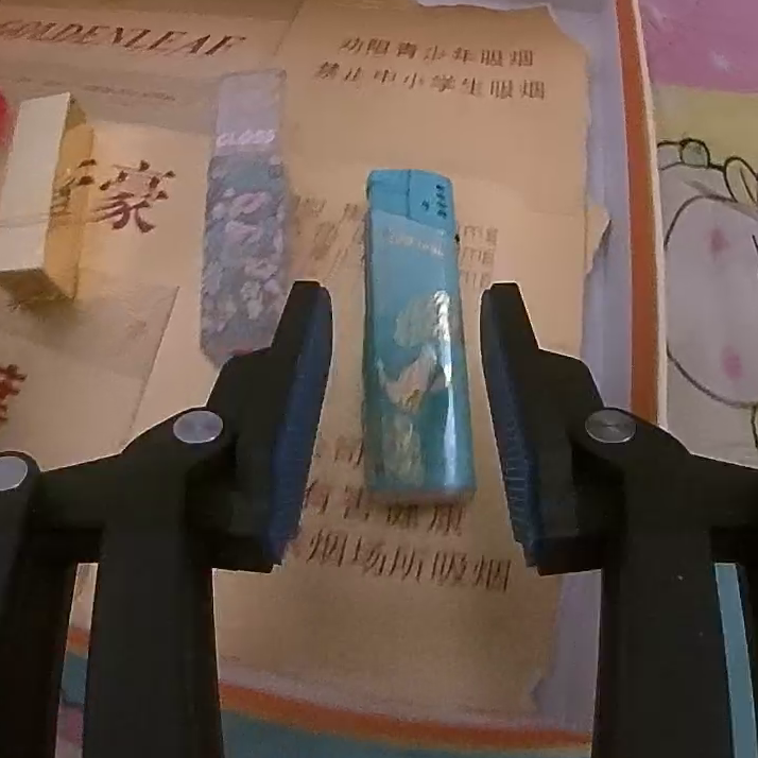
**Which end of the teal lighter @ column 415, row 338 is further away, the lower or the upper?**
The upper end

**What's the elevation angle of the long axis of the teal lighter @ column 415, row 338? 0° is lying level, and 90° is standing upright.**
4°

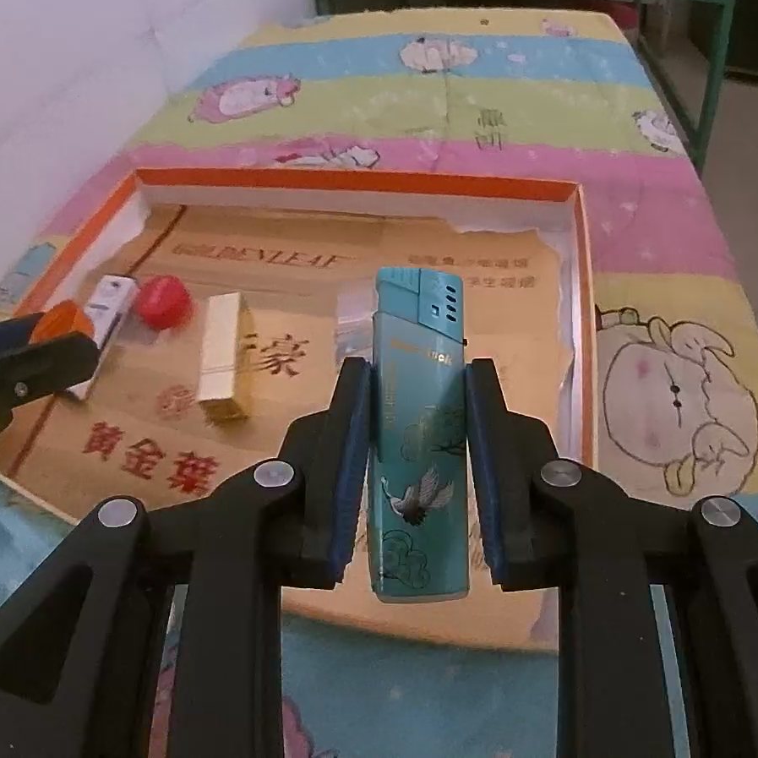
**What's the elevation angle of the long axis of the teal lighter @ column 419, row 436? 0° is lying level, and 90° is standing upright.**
24°

